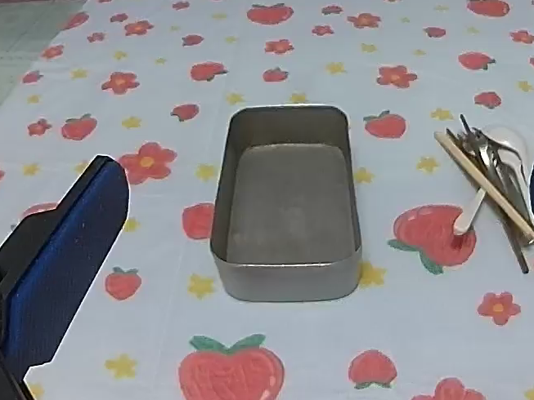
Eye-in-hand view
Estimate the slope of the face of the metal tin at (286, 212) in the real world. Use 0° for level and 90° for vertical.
1 deg
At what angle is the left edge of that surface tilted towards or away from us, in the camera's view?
away from us by 5 deg
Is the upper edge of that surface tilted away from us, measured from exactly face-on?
yes
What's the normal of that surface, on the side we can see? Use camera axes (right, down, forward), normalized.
x=-0.09, y=-0.67, z=-0.73
